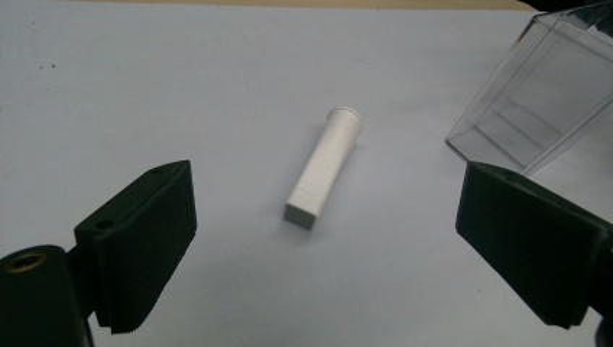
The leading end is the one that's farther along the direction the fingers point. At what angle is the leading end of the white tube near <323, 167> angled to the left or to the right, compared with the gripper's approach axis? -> 26 degrees right
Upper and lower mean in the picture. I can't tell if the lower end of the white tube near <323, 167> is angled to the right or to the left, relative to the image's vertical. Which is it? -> Left
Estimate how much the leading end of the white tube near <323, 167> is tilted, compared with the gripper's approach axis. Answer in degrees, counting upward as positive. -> 33
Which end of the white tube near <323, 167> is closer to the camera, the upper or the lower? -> Lower
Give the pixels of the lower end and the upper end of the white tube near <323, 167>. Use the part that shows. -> <293, 223> and <352, 109>
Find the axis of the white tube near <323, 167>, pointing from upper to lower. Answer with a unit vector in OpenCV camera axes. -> (-0.39, 0.71, -0.59)
